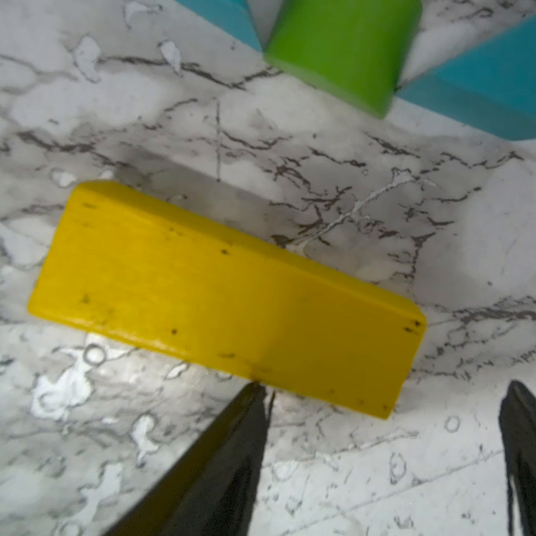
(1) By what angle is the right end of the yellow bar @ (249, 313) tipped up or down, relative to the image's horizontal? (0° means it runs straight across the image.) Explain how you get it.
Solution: Ends: right (413, 374); left (43, 236)
Result: down by 20°
